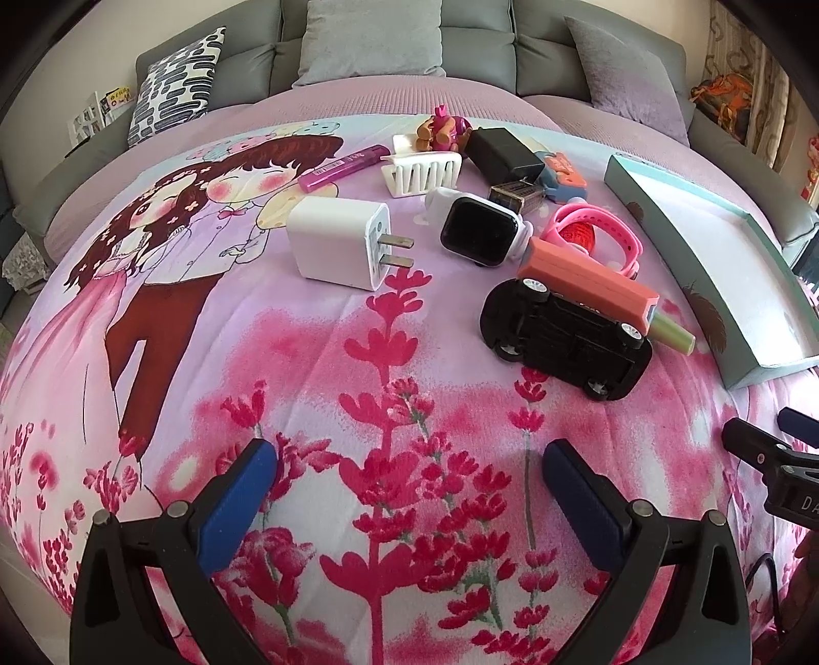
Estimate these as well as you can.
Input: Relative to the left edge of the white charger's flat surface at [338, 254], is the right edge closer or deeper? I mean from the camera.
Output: Closer
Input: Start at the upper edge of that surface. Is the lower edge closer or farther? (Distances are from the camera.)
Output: Farther
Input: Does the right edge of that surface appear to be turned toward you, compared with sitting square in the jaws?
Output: Yes
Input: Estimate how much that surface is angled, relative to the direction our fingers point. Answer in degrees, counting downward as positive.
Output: 40
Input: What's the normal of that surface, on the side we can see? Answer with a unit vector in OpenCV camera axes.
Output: x=-0.30, y=0.74, z=-0.60
